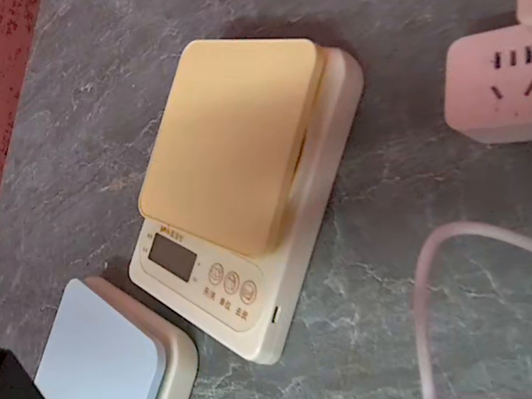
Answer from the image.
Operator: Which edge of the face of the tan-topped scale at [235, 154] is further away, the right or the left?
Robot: left
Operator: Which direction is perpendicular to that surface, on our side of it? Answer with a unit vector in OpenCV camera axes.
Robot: [-0.65, -0.23, -0.73]
